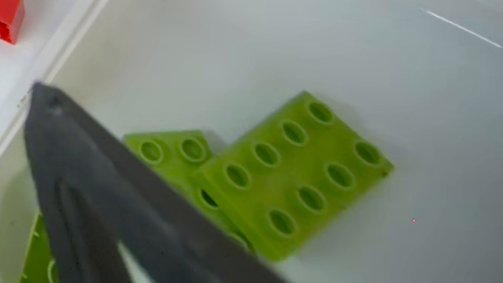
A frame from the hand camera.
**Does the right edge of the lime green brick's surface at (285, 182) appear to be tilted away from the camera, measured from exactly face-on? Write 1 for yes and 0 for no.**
1

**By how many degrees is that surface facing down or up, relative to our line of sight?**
Up by 14 degrees

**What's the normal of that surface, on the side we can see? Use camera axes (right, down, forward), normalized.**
x=0.46, y=-0.25, z=-0.85

